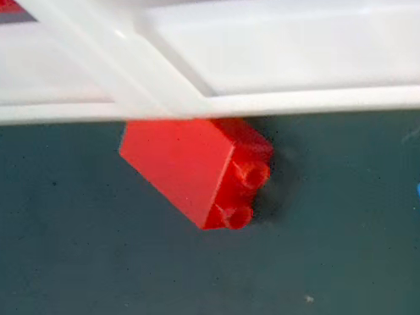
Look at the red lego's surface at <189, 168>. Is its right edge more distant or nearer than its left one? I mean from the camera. nearer
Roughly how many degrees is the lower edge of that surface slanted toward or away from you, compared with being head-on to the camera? away from me by 2°
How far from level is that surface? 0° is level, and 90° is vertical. 1°
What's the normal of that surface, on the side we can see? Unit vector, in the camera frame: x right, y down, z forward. [-0.75, 0.01, -0.66]
